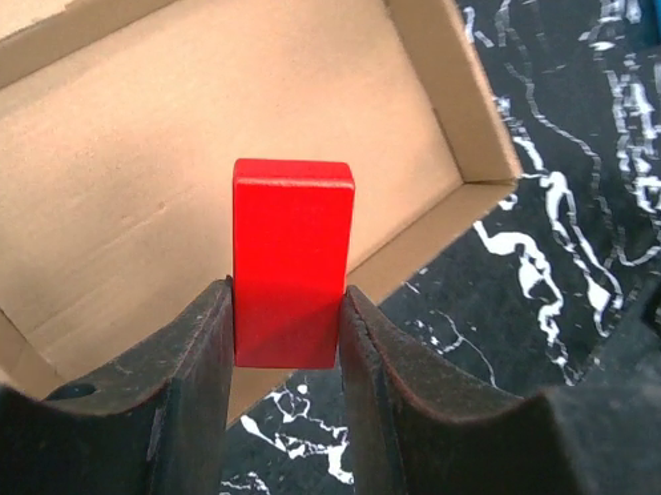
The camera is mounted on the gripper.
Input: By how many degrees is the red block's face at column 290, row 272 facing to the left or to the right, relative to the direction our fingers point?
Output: to the right by 3°
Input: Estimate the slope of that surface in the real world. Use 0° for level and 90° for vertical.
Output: 32°
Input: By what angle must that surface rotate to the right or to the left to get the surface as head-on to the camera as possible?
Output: turn it to the left by 2°
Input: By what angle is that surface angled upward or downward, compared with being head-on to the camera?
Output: downward by 33°
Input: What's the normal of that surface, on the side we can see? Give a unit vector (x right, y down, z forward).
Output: x=0.10, y=0.50, z=-0.86
